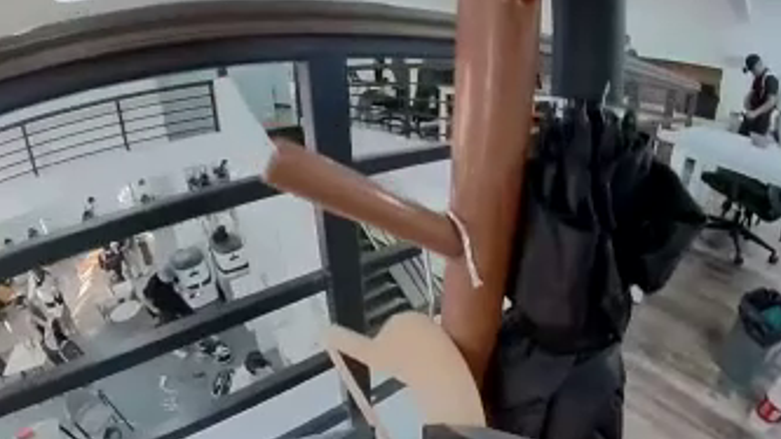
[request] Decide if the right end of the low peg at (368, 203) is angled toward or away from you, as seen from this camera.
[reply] away
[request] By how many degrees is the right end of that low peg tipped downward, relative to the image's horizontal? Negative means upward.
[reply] 24
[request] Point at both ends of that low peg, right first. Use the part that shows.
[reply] (465, 247) and (268, 159)
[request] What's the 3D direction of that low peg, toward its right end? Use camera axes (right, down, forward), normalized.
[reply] (0.82, 0.36, 0.44)
